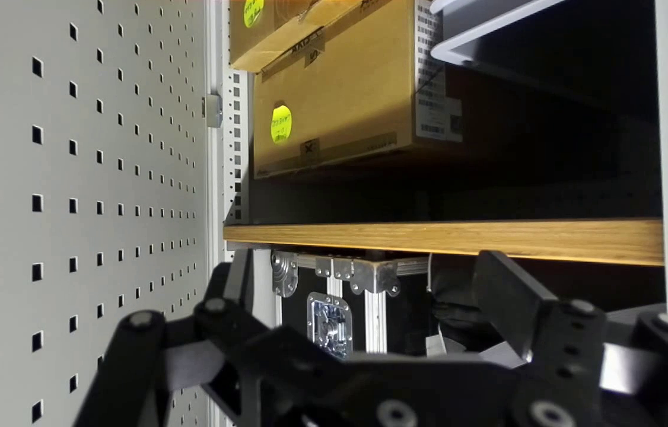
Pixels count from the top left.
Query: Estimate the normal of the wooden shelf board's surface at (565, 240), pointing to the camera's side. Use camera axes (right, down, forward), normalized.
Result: [-0.81, -0.05, -0.59]
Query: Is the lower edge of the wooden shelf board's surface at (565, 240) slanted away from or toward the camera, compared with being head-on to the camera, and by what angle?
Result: 0 degrees.
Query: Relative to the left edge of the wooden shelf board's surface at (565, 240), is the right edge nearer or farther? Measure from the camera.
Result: Nearer.
